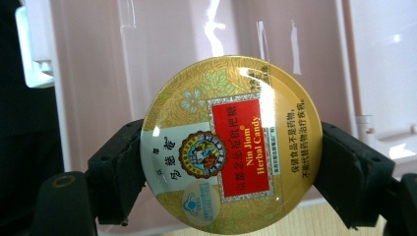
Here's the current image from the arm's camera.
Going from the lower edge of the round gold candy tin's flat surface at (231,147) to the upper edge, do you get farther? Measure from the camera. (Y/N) N
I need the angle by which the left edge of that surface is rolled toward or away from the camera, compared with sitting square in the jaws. 2° toward the camera
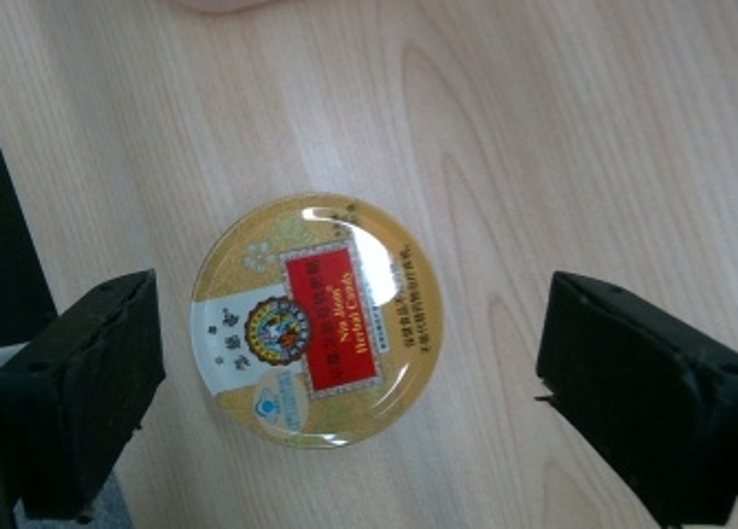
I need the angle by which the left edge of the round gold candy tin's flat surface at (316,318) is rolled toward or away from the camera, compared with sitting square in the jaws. 5° toward the camera
